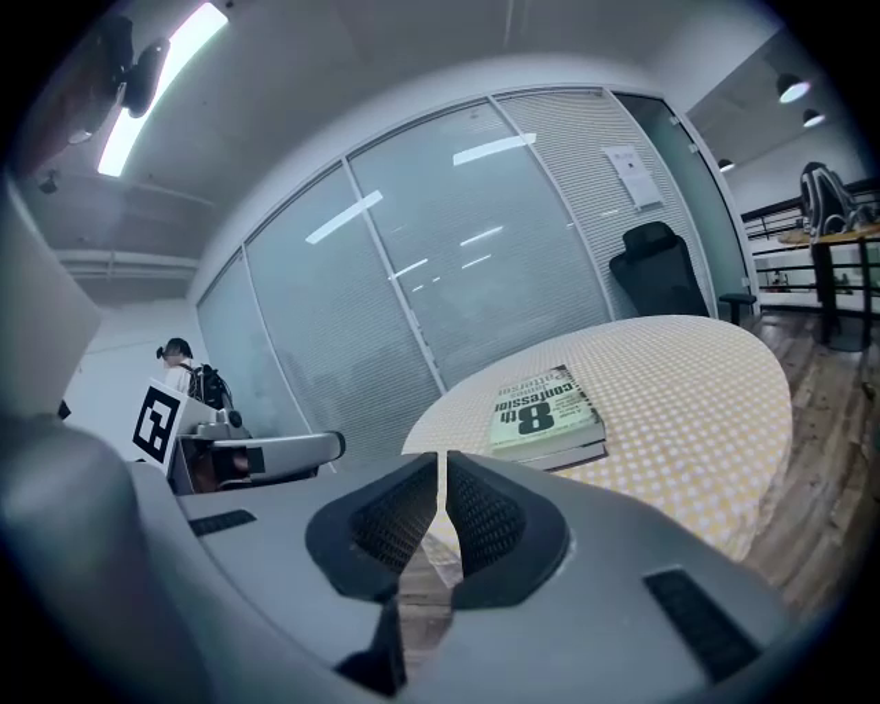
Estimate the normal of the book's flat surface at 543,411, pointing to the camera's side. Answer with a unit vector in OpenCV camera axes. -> x=-0.41, y=-0.91, z=-0.09
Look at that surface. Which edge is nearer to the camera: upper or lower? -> The lower edge.
